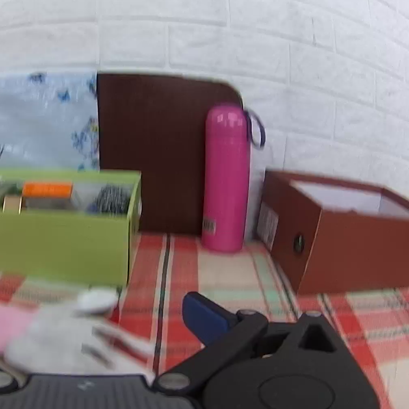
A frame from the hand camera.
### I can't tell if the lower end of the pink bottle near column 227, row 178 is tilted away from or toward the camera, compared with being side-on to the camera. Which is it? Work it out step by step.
Ends: lower column 220, row 251; upper column 229, row 103
Axis, upper to lower (right, down, forward): x=-0.08, y=0.97, z=0.24
Result: away

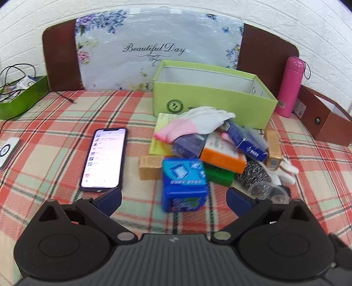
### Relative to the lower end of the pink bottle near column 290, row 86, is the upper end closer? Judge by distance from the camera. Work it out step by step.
Ends: upper column 297, row 57; lower column 281, row 115
Axis, lower to upper (right, down, forward): x=0.04, y=-0.80, z=-0.60
Result: yes

